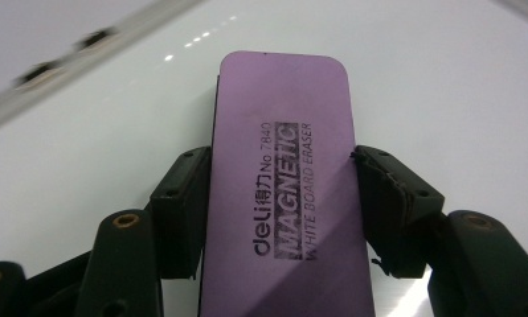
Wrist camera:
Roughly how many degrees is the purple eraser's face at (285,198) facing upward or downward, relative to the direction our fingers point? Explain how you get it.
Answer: Normal (right, down, forward): [0.08, -0.39, -0.92]
Fingers: [-0.03, -0.30, 0.95]
Result: 40° up.
